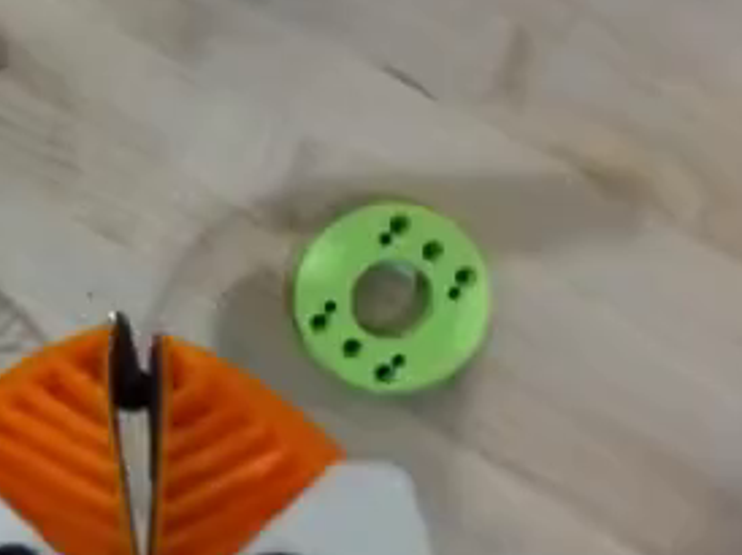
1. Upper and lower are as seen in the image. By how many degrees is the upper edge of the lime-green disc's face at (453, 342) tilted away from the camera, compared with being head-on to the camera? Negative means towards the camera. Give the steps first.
Normal (right, down, forward): (0.11, 0.06, -0.99)
Result: -7
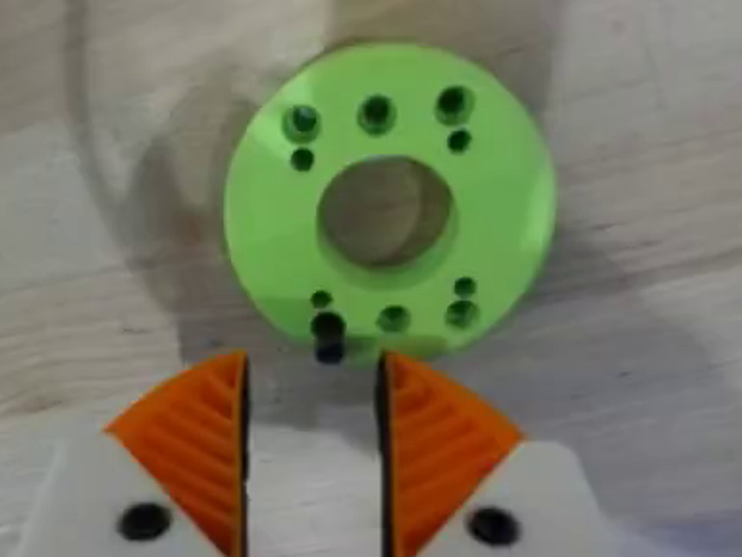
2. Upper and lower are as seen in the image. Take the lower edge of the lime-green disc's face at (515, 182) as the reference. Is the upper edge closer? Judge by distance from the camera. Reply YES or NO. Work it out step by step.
Normal (right, down, forward): (0.01, 0.38, -0.93)
Result: YES
